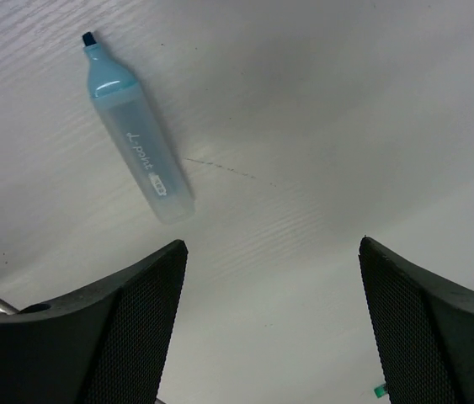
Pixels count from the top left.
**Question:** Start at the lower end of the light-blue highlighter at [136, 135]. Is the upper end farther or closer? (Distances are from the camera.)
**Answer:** Closer.

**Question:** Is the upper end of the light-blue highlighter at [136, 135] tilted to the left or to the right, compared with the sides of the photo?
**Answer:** To the left.

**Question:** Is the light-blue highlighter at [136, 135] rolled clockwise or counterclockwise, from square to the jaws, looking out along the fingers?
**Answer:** Counterclockwise.

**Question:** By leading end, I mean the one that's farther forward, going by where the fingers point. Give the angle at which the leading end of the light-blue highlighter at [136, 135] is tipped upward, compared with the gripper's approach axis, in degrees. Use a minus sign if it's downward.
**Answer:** 75

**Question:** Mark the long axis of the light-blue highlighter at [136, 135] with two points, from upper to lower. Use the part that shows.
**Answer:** [87, 32] and [177, 221]

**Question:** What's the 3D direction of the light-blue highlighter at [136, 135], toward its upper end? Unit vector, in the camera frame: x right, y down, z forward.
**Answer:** x=-0.27, y=-0.80, z=-0.53

